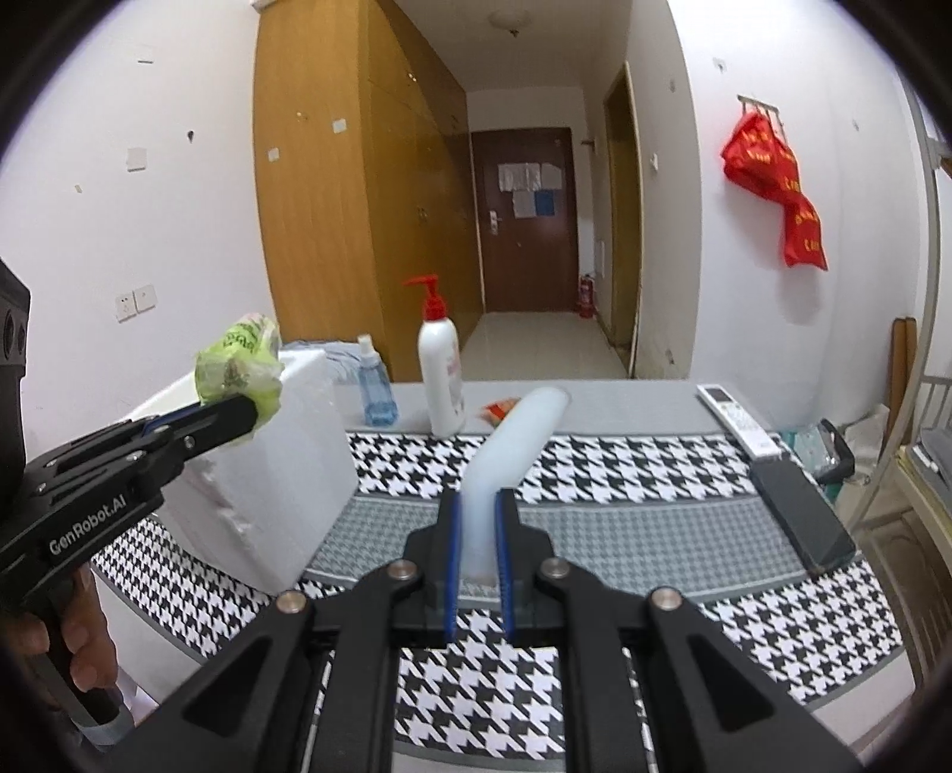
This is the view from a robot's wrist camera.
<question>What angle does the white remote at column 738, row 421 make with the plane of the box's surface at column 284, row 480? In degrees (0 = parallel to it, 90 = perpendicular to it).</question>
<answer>9 degrees</answer>
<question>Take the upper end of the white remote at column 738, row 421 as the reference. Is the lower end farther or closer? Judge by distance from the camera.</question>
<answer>Closer</answer>
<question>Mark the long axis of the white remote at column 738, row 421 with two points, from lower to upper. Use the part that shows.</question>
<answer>column 774, row 462 and column 700, row 381</answer>
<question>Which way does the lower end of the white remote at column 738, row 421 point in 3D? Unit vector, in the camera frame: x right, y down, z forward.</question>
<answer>(-0.06, 0.43, -0.90)</answer>
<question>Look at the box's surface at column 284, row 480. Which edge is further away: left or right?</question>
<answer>Right</answer>
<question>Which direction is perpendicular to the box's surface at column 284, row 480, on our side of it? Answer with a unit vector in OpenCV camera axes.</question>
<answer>(0.97, 0.03, -0.22)</answer>
